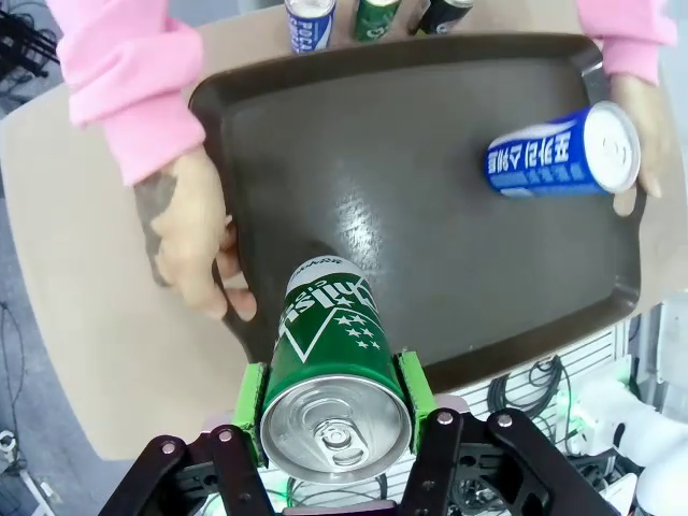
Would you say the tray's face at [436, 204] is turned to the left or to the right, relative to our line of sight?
right
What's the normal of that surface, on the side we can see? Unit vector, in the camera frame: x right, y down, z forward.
x=0.10, y=0.14, z=-0.98
